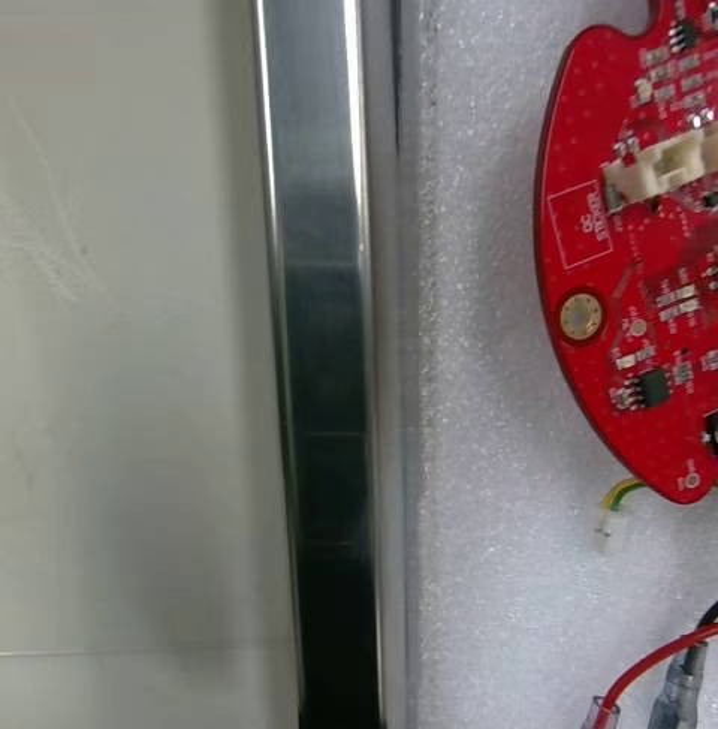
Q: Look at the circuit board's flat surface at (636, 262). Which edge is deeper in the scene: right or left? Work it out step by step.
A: Normal (right, down, forward): (0.16, 0.06, -0.98)
Result: right
